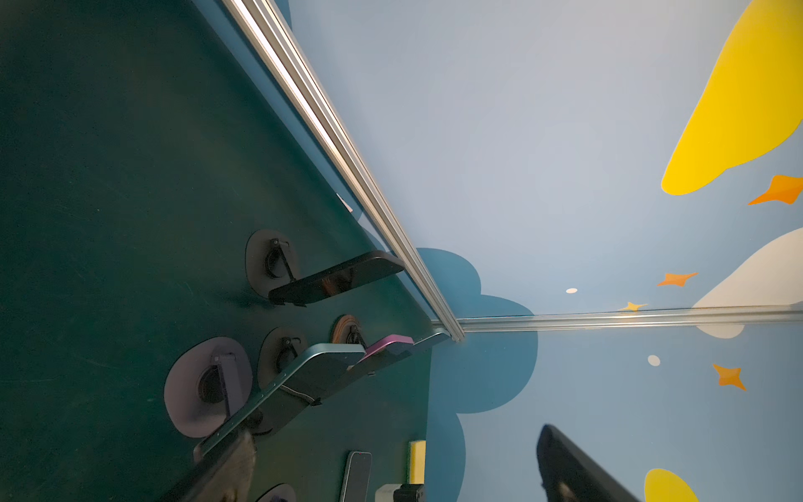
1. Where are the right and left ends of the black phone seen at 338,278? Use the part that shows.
401,256 and 270,303
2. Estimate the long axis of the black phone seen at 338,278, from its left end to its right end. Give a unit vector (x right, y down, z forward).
x=0.91, y=-0.31, z=-0.27
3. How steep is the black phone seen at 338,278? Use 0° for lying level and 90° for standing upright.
78 deg
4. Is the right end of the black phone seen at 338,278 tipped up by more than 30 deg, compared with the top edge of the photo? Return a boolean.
False
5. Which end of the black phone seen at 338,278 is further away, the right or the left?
Left
